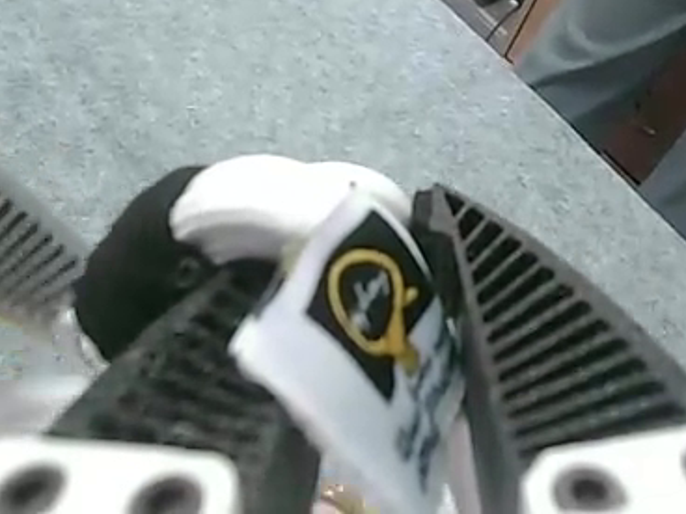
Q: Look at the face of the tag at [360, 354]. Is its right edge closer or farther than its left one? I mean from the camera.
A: Farther
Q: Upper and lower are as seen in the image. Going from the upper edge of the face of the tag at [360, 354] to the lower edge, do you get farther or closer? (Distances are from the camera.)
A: Closer
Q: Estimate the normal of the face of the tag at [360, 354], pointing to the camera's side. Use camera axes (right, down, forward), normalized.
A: (0.72, -0.24, -0.65)
